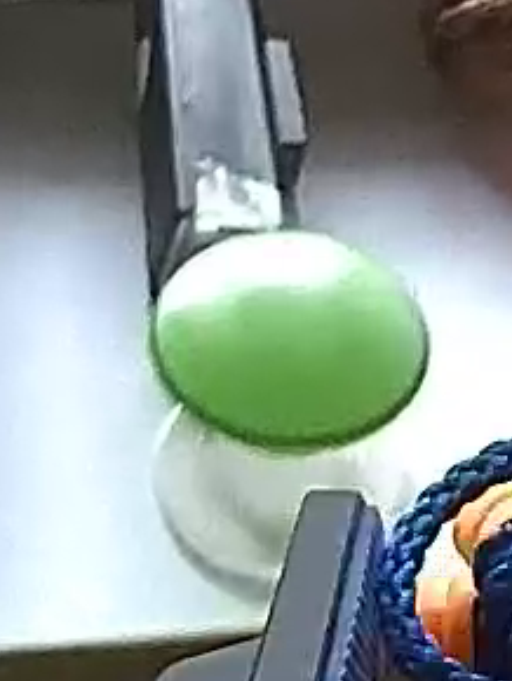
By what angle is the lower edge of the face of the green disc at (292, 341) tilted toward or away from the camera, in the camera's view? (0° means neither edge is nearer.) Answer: toward by 36 degrees
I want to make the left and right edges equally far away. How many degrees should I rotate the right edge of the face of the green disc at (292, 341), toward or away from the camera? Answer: turn it toward the camera by 4 degrees
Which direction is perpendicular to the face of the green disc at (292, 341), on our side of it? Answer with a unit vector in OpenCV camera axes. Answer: x=0.03, y=-0.59, z=-0.81
